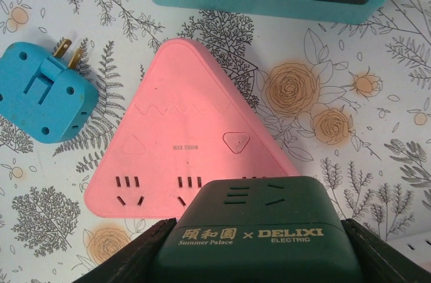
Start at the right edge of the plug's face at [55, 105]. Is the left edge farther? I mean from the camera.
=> Yes.
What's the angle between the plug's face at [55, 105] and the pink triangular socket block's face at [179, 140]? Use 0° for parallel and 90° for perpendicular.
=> 9°.
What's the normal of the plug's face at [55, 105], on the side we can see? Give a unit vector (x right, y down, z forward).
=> [-0.17, 0.13, -0.98]
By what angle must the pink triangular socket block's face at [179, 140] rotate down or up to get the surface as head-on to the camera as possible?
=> Turn it 17° up.
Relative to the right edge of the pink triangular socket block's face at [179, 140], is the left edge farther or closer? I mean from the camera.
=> Farther.
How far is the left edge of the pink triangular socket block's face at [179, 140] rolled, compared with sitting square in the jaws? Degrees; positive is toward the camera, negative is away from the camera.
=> 0
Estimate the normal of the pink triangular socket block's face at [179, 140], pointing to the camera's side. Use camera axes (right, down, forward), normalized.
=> [-0.15, 0.28, -0.95]
